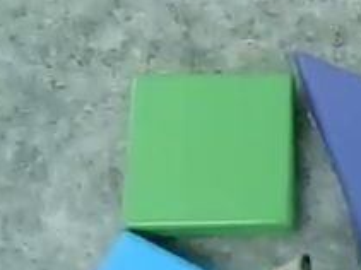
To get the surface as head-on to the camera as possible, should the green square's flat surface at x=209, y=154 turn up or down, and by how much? Turn it 23° down
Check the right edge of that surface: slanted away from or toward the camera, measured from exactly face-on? Toward the camera
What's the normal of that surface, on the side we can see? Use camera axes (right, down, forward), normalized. [-0.21, -0.41, -0.89]
